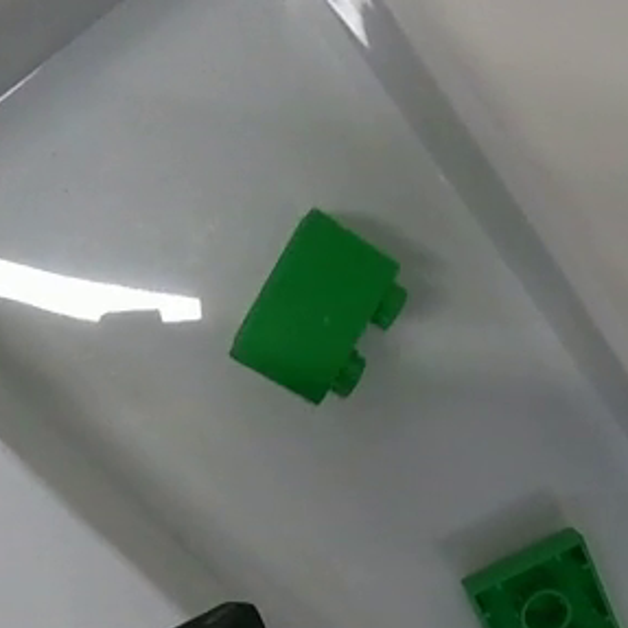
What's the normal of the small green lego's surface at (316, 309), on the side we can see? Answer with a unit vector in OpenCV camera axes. [0.05, 0.05, -1.00]
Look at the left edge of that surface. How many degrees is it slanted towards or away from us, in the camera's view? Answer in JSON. {"direction": "towards", "degrees": 3}
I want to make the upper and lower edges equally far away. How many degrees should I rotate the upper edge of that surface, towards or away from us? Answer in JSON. {"turn": "away", "degrees": 3}
